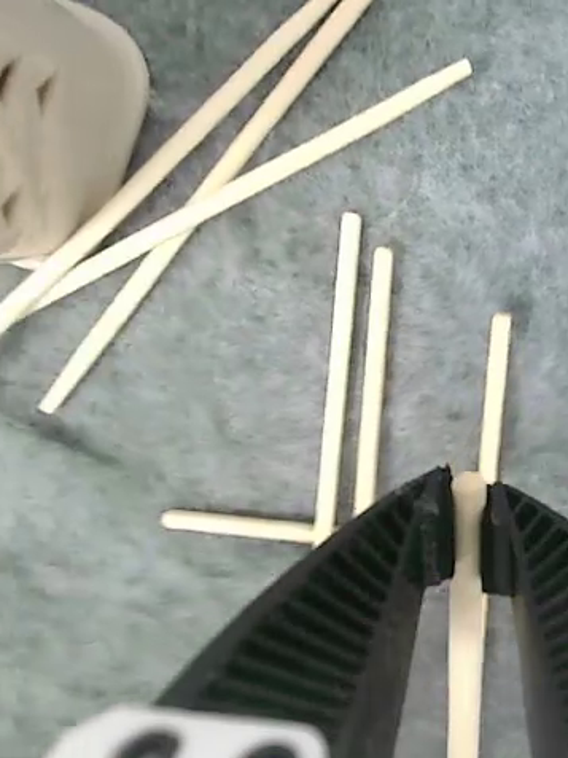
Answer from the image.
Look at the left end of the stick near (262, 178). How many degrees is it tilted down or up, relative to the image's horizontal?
28° down
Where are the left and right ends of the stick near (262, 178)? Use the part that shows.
(30, 302) and (471, 67)
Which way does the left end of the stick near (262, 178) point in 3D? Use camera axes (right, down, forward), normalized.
x=-0.84, y=0.49, z=0.23
